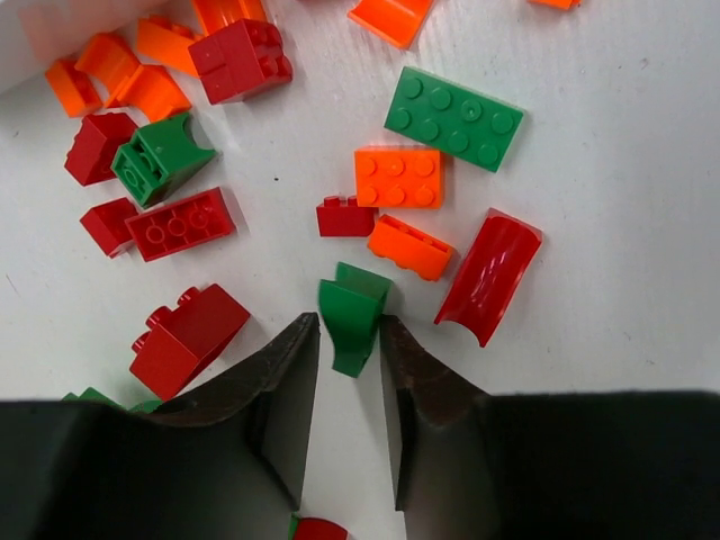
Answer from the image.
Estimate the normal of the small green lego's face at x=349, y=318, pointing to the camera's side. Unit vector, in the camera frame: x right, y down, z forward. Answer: x=-0.37, y=0.37, z=-0.85
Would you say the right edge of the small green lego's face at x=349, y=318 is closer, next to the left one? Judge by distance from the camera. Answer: Yes
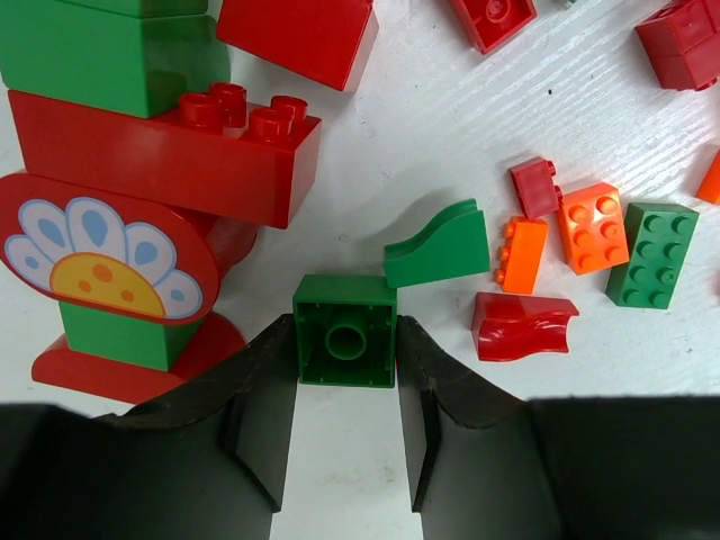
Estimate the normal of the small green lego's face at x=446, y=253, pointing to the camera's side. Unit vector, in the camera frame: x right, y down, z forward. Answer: x=-0.10, y=0.37, z=-0.92
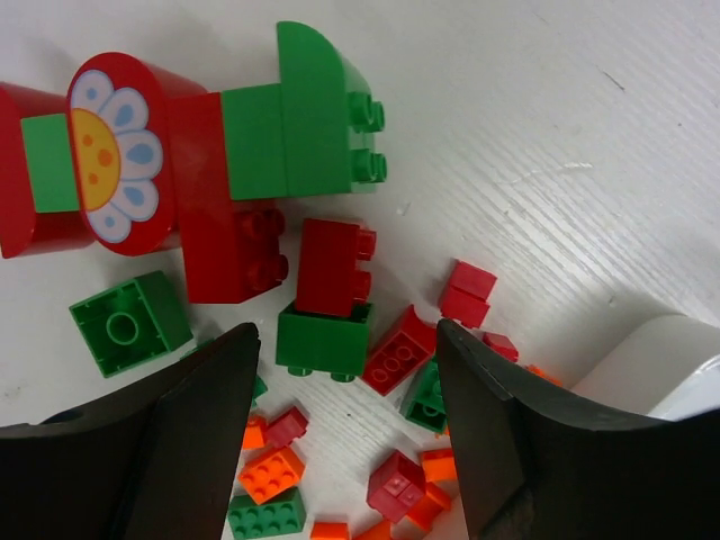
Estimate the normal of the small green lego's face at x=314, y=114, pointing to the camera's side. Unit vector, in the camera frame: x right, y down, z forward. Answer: x=-0.25, y=0.17, z=-0.95
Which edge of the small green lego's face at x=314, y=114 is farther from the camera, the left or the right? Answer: Left
